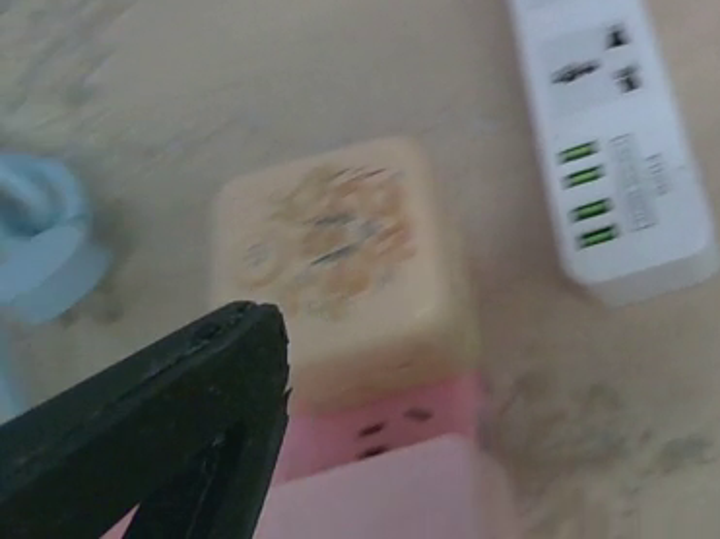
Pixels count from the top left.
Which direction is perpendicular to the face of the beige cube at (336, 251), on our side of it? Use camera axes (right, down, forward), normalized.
x=-0.29, y=-0.33, z=-0.90
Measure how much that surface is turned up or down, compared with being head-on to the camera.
22° up
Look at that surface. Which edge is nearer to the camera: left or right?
the right edge
